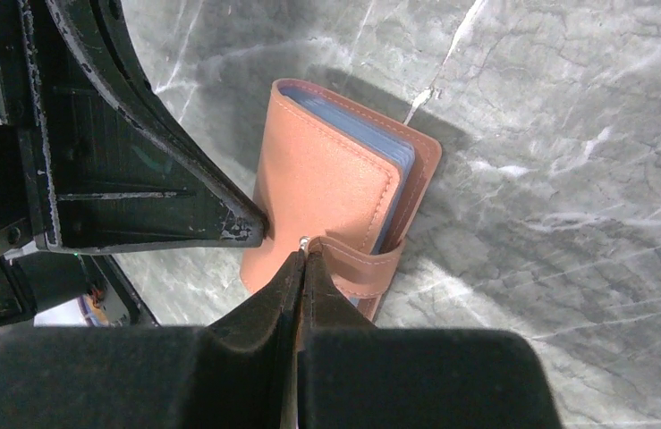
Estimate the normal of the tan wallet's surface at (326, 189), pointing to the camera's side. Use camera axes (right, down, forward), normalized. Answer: x=-0.63, y=0.24, z=-0.74
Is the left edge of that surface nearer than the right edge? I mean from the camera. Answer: nope
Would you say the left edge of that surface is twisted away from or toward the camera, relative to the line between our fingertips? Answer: away
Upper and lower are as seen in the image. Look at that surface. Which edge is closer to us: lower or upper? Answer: upper
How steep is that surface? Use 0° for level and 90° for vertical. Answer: 2 degrees
